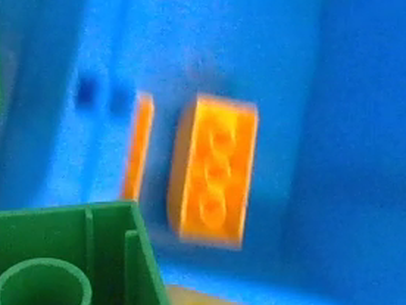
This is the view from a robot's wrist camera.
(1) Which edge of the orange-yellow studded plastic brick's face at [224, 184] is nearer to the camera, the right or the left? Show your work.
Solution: Normal (right, down, forward): (0.45, 0.00, -0.89)
Result: left
